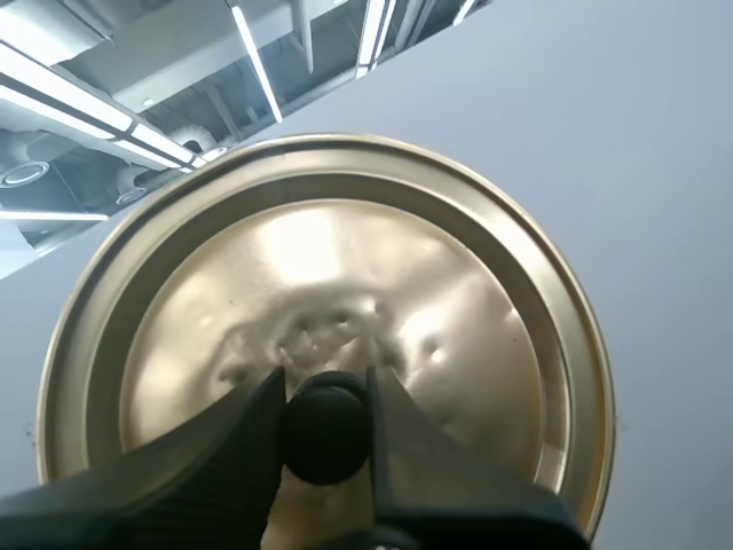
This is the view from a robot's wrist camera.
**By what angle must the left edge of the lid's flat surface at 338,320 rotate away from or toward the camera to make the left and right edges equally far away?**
turn it toward the camera by 5 degrees

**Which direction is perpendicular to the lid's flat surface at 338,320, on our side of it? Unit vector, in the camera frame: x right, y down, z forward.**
[-0.03, -0.12, -0.99]

